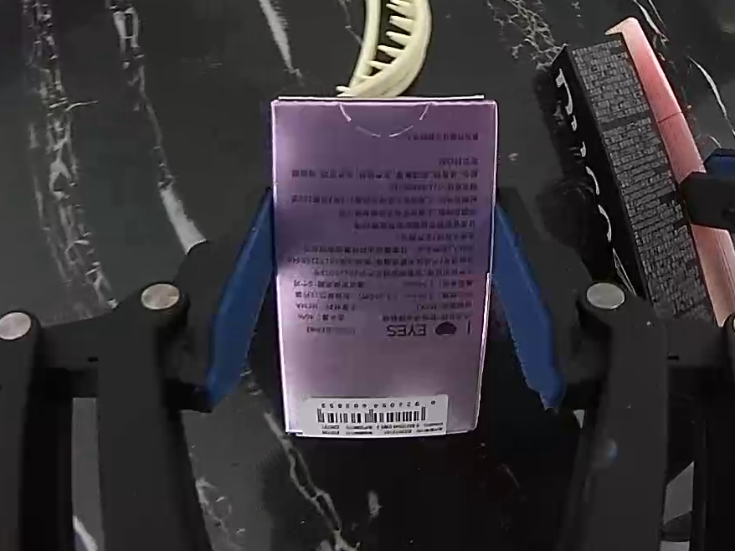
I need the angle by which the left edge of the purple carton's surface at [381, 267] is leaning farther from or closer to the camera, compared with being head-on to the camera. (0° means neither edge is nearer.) closer by 2°
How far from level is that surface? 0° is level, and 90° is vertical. 20°
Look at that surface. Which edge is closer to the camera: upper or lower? upper
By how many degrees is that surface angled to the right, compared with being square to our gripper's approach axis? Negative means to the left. 1
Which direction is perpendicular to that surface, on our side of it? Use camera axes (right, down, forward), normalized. (0.01, 0.35, -0.94)
